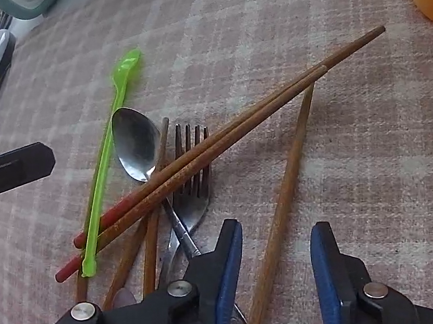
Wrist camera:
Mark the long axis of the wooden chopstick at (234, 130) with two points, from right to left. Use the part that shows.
(383, 26) and (91, 241)

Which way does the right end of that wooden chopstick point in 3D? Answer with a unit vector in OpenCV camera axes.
x=0.79, y=-0.58, z=-0.20

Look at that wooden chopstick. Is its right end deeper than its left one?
No.

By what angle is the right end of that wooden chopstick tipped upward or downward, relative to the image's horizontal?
36 deg upward.

